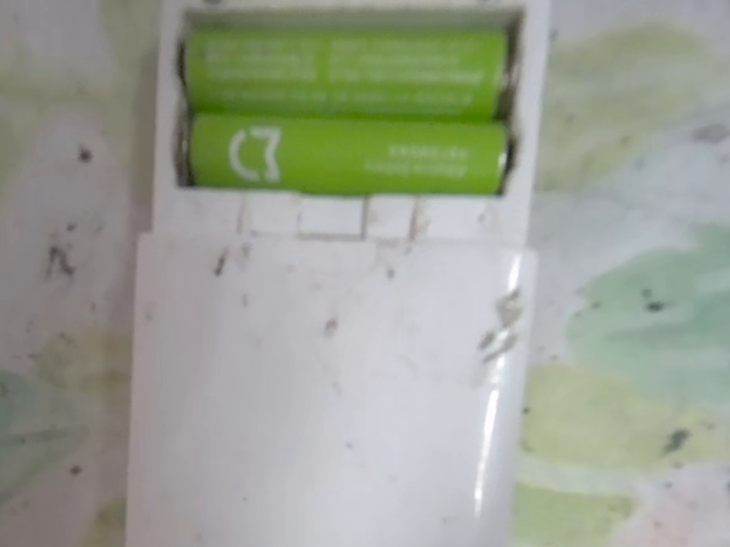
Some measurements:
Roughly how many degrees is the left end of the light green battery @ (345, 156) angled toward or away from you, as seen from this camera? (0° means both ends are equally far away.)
3° away from me
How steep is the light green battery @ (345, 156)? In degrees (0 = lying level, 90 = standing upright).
3°
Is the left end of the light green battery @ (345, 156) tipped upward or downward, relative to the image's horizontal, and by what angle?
1° upward
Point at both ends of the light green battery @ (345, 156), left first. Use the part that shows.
(188, 154) and (507, 159)
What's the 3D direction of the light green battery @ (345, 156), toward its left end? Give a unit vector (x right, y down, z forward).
[-1.00, -0.05, 0.01]
